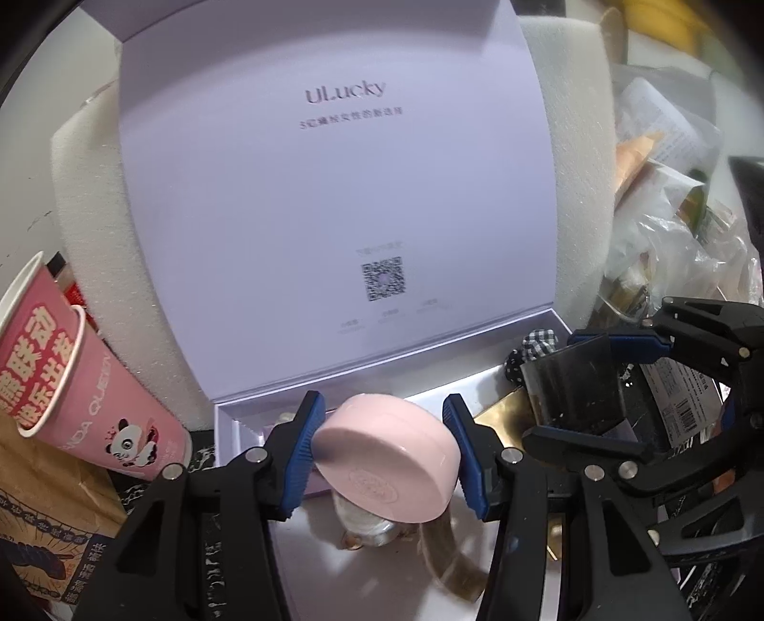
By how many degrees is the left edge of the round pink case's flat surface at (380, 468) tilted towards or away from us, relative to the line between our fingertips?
Away by 23 deg.
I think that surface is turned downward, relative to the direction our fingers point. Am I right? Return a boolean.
True
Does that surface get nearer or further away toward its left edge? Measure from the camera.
Further away.
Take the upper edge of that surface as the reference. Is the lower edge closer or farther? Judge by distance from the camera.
Farther.
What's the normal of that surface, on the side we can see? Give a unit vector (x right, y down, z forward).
[-0.37, 0.36, -0.85]
